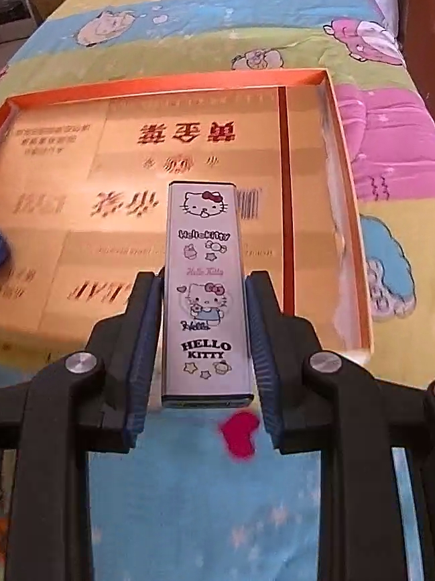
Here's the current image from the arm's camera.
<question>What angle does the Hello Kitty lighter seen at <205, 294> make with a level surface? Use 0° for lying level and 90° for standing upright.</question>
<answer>5°</answer>
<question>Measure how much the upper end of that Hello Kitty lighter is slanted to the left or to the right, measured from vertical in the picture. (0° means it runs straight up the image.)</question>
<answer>to the left by 2°</answer>
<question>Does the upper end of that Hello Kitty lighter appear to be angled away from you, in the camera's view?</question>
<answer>yes</answer>
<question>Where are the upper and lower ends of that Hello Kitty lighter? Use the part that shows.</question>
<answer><200, 180> and <210, 407></answer>
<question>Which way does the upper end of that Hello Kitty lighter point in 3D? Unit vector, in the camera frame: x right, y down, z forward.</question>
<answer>(-0.05, -0.92, 0.38)</answer>
